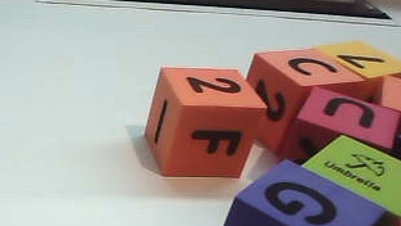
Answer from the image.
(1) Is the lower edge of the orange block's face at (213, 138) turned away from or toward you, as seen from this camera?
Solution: Away
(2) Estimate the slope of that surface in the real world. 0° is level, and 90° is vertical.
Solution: 90°
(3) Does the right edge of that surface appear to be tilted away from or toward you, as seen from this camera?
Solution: Away
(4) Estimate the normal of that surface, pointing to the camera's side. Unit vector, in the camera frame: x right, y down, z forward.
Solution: x=0.28, y=0.50, z=-0.82
